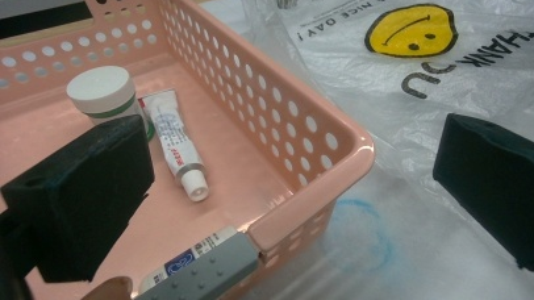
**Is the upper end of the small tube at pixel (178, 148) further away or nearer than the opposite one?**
Further away.

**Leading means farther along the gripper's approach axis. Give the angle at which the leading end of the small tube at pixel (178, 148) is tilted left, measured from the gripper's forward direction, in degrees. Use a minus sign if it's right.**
32

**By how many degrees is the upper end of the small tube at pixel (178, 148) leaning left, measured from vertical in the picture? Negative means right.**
23

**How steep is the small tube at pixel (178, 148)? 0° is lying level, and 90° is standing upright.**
4°.

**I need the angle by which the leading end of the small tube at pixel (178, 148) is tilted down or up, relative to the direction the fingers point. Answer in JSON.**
{"direction": "up", "degrees": 27}

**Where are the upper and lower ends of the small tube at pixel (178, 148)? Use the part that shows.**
(155, 94) and (201, 200)

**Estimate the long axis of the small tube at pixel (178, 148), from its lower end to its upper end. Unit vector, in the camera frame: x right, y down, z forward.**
x=-0.46, y=-0.62, z=0.63

